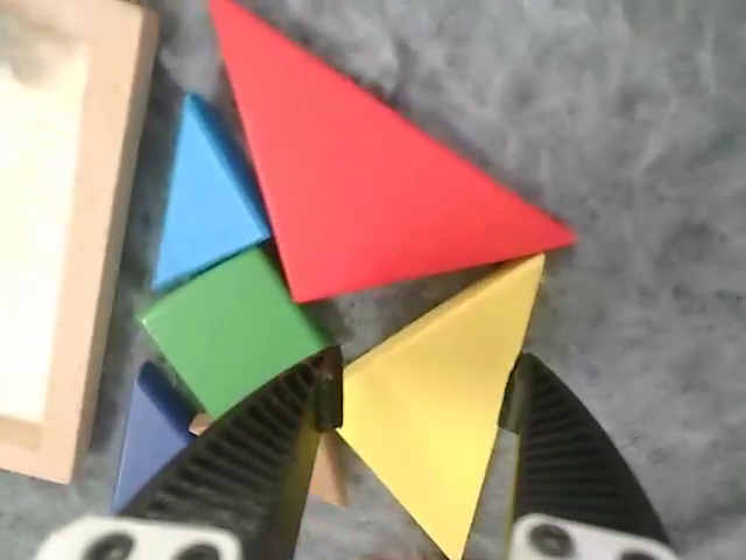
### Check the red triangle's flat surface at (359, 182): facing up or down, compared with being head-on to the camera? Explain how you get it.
Normal (right, down, forward): x=0.00, y=0.33, z=-0.94
Result: Down

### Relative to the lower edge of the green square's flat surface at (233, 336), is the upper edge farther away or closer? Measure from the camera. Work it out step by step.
Normal (right, down, forward): x=-0.03, y=0.30, z=-0.95
Result: Closer

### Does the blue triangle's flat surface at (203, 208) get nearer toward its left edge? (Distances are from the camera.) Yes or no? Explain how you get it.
Normal (right, down, forward): x=-0.10, y=0.33, z=-0.94
Result: No

